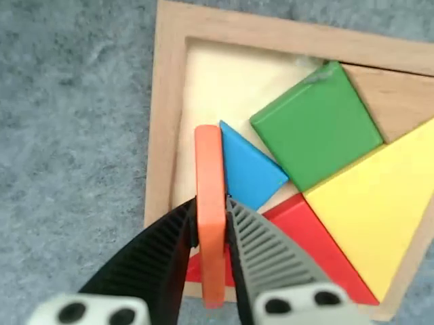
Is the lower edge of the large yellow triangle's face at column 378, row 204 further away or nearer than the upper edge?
further away
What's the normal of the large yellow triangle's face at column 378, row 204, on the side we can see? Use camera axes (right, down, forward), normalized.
x=0.01, y=0.37, z=-0.93
